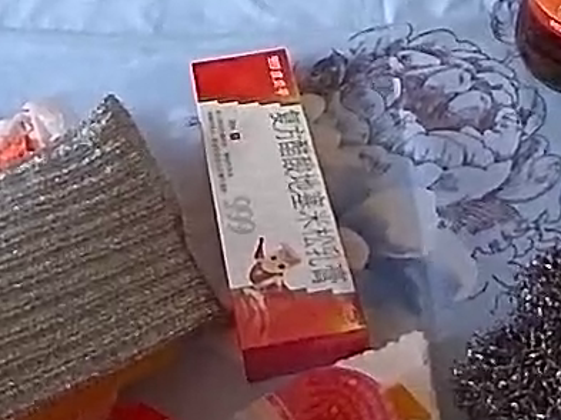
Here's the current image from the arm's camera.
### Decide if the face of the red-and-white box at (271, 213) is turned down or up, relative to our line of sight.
Up.

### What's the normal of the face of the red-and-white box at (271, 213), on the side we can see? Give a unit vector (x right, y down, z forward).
x=-0.04, y=-0.59, z=-0.81

